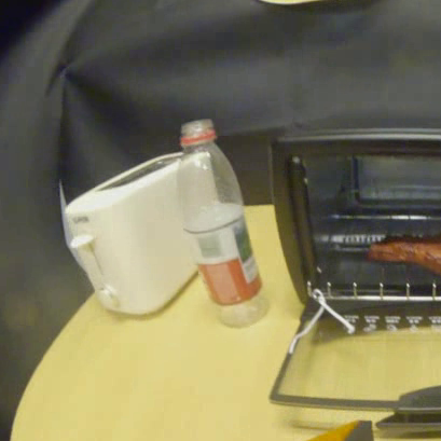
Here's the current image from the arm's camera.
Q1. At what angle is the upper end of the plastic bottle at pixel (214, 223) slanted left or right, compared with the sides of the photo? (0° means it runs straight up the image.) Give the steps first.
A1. Ends: upper (195, 120); lower (249, 324)
Result: Left by 15°.

